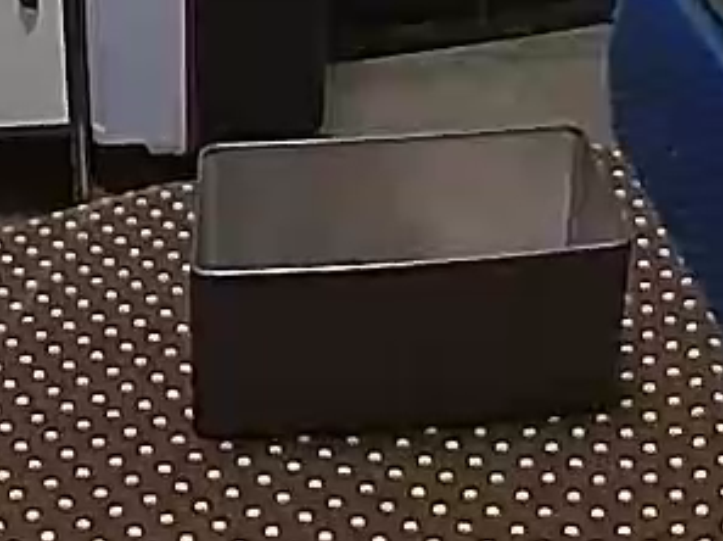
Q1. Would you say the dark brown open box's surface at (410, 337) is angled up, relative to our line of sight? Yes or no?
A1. No

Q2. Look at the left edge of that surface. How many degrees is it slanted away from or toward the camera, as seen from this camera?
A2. Toward by 8°

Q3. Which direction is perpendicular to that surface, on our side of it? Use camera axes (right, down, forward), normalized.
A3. x=0.08, y=0.53, z=-0.85

